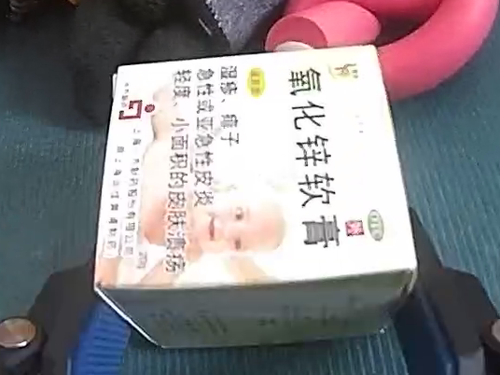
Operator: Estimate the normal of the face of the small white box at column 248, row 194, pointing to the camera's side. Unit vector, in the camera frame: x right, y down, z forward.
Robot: x=-0.12, y=-0.42, z=-0.90
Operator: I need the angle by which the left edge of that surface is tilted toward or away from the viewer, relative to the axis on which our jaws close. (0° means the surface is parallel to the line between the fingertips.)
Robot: Away from the viewer by 6°
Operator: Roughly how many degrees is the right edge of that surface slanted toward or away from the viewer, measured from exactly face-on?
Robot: Toward the viewer by 7°
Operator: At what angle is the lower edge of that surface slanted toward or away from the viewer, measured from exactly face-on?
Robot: Toward the viewer by 25°
